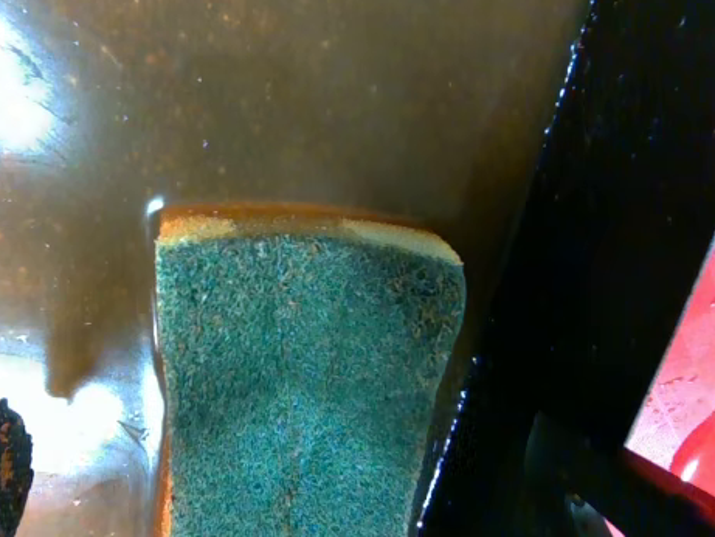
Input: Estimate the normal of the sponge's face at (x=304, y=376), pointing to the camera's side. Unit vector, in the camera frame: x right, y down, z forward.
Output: [0.26, 0.30, -0.92]
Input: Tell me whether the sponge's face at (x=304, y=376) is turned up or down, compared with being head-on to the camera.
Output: down
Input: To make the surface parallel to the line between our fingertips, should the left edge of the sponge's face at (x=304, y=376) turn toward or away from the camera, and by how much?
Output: turn it away from the camera by 7 deg
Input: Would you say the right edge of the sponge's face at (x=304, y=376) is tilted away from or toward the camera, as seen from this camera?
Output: away from the camera
